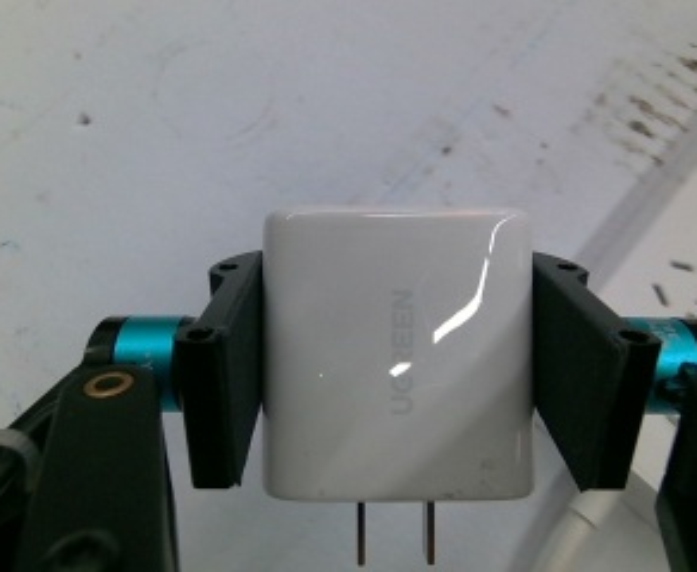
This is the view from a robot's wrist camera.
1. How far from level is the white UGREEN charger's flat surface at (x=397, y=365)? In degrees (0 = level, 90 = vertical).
14°
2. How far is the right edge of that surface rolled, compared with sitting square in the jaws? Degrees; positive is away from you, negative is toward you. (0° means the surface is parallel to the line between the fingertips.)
0
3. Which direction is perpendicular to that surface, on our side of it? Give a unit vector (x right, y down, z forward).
[0.01, -0.06, -1.00]
